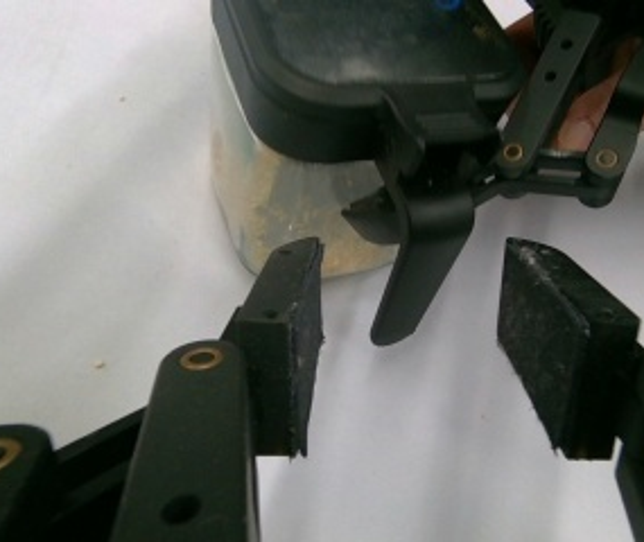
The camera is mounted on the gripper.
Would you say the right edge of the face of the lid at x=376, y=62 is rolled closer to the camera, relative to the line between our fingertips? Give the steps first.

Normal (right, down, forward): x=0.25, y=-0.42, z=-0.87
Line between the fingertips: x=1.00, y=0.01, z=-0.08
Result: no

